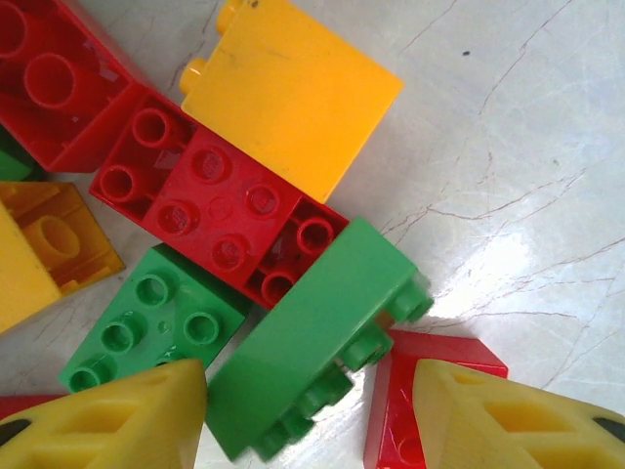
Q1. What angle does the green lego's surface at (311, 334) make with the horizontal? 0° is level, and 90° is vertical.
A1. 22°

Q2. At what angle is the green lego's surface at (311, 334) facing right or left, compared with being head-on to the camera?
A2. Left by 20°

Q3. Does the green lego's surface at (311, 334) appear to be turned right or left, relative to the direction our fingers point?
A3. Left

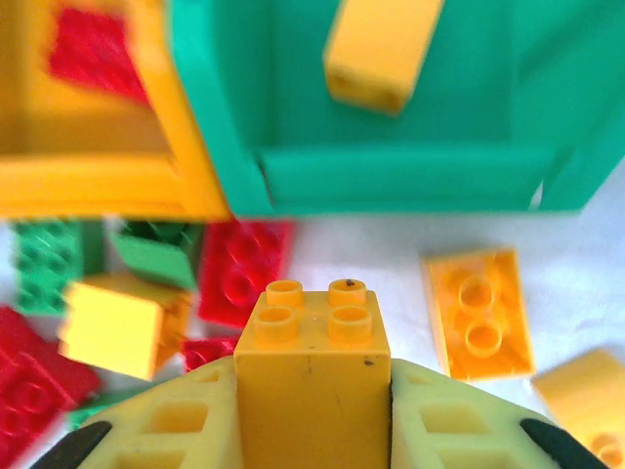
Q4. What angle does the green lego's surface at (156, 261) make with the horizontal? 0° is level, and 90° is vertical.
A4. 40°

